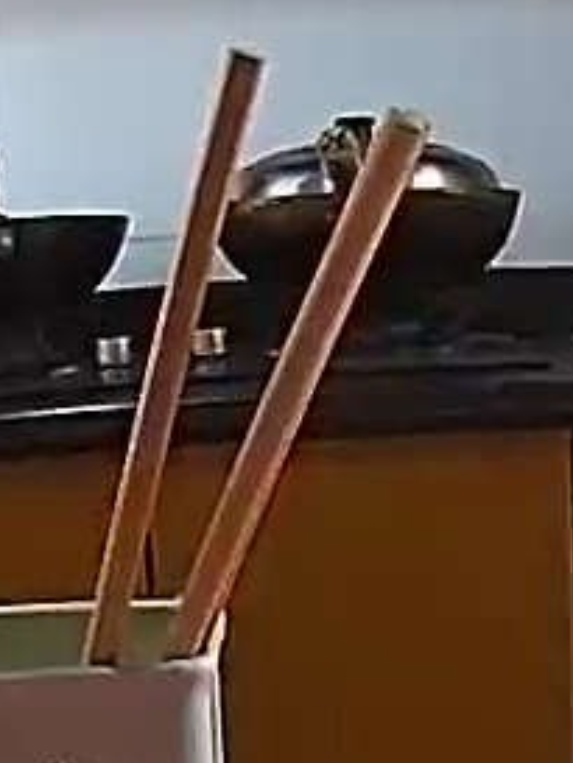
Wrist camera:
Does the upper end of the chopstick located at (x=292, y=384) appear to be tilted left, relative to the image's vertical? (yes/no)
No.

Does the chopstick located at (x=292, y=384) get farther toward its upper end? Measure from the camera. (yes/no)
No.

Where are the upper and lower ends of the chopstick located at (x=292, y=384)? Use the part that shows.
(x=412, y=114) and (x=178, y=659)

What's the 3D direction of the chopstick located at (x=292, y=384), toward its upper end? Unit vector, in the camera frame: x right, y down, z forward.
x=0.36, y=-0.88, z=-0.31

